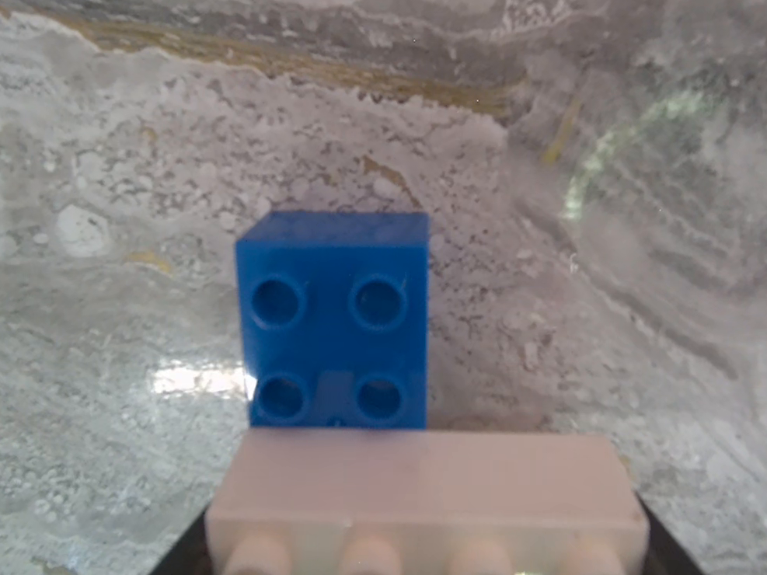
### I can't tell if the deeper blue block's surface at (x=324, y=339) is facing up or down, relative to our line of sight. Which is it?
down

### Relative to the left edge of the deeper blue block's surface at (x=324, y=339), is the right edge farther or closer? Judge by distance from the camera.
closer

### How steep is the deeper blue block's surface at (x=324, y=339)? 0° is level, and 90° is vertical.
6°

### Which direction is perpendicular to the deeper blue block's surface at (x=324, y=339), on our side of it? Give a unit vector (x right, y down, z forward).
(-0.08, 0.29, -0.95)

